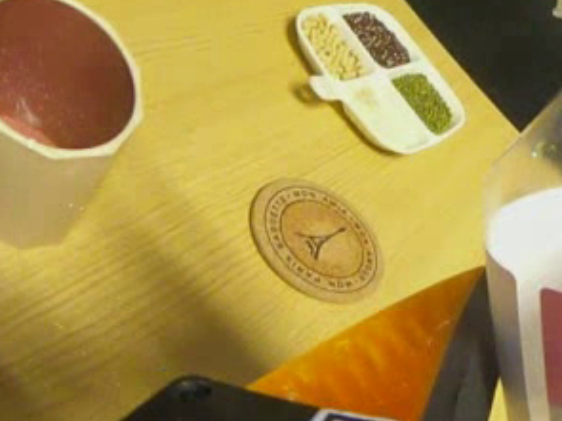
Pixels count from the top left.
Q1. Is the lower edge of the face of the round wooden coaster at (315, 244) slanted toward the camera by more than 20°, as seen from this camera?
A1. Yes.

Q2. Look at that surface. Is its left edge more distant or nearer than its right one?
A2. Nearer.

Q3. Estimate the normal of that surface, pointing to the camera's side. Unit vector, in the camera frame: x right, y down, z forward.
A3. (0.42, -0.50, -0.76)

